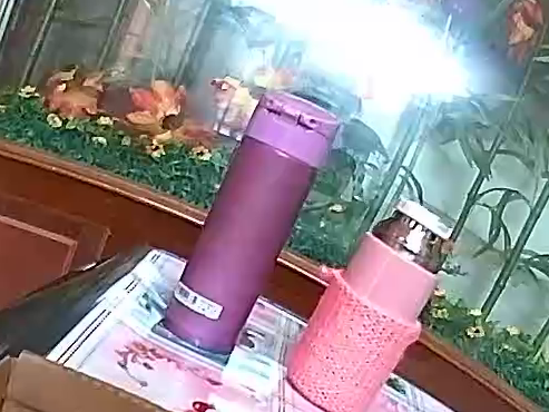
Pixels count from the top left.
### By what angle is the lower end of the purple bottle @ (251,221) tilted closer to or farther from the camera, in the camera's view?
5° farther.

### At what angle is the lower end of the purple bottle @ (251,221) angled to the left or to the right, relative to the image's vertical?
24° left.

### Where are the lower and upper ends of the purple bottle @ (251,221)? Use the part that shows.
(195,346) and (304,99)

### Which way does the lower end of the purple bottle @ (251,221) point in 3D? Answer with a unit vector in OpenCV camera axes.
[-0.42, 0.91, 0.06]

